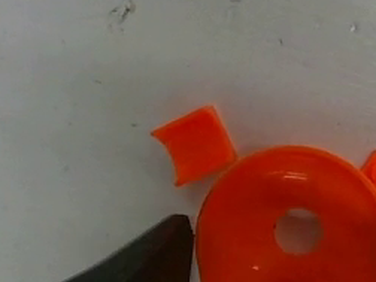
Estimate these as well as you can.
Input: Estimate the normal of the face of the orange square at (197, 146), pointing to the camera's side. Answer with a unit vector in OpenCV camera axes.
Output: [-0.30, 0.05, -0.95]
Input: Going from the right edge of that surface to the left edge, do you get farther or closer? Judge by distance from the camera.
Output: farther
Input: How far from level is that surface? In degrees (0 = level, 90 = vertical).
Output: 4 degrees
